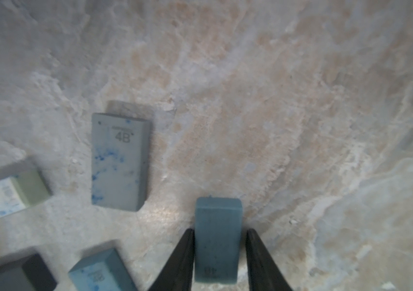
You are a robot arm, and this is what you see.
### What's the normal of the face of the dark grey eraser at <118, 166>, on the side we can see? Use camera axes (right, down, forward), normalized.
(-0.11, 0.19, -0.98)

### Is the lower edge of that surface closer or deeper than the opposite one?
deeper

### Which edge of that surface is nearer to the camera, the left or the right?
right

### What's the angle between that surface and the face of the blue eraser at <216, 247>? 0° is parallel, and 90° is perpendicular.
4°

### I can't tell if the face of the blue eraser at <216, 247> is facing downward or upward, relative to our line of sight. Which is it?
down

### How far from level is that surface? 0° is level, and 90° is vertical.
4°

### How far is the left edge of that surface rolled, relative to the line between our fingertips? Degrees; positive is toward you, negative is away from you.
2

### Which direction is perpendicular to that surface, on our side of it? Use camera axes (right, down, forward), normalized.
(-0.07, 0.13, -0.99)

